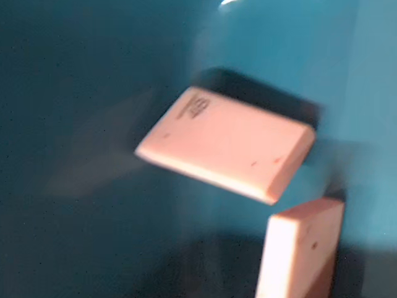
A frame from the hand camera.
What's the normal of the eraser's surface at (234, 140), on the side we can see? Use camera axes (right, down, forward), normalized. [-0.56, -0.27, -0.79]
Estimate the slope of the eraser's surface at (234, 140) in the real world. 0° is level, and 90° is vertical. 20 degrees.
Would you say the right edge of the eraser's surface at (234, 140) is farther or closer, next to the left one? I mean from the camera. Closer.
